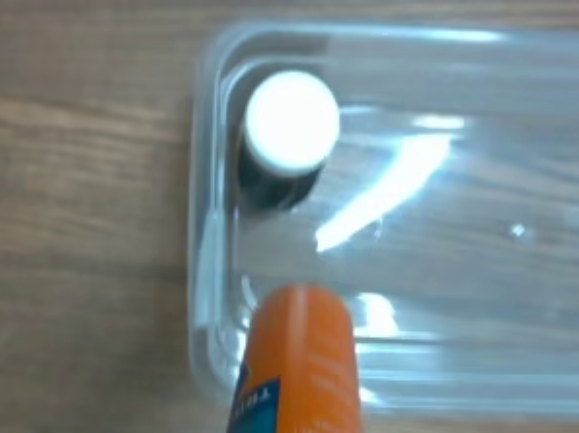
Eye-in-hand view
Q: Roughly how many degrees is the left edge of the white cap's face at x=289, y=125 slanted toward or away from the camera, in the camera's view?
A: toward the camera by 4 degrees
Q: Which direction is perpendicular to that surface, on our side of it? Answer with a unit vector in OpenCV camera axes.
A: [0.08, 0.07, -1.00]
